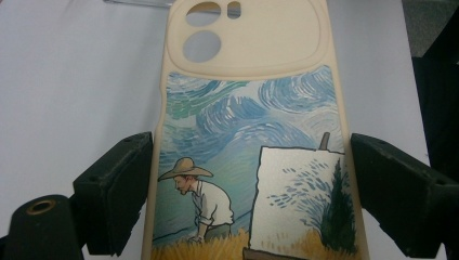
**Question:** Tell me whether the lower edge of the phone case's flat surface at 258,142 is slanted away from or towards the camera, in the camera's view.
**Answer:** towards

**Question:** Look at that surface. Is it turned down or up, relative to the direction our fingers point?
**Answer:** up

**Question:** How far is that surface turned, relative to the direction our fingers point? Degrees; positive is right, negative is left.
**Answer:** 0

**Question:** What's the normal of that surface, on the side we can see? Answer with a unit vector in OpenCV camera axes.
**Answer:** [0.01, -0.35, -0.94]

